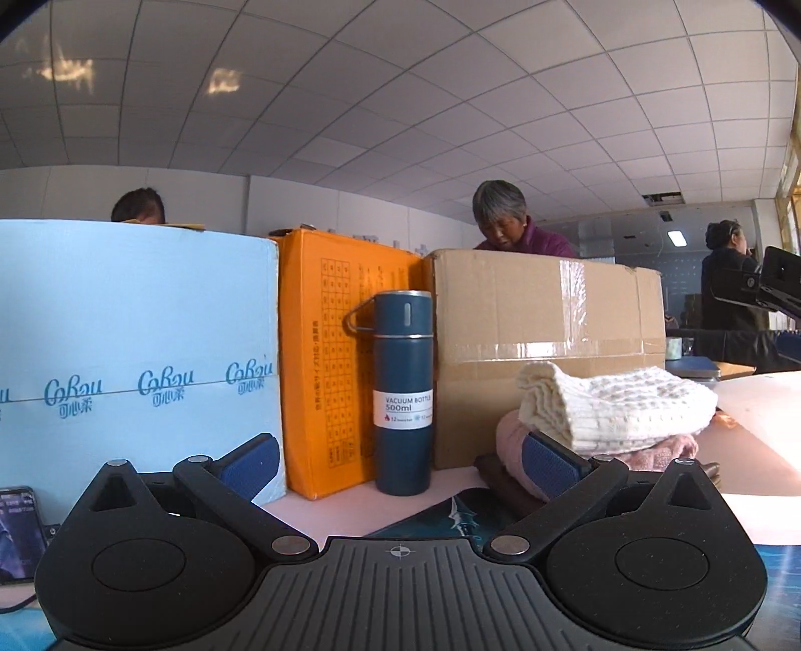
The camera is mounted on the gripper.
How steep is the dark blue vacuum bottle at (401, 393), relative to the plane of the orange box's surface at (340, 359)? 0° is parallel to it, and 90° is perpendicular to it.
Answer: 3°.
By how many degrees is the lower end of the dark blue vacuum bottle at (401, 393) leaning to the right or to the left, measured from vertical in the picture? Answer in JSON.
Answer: {"direction": "left", "degrees": 1}
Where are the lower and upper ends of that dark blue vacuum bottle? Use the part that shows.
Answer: (399, 495) and (404, 290)
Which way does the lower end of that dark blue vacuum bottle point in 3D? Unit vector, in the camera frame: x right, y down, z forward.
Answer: x=-0.03, y=1.00, z=-0.02
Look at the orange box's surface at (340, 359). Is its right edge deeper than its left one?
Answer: Yes.
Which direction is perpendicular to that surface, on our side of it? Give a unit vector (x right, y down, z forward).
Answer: x=0.74, y=-0.04, z=-0.67
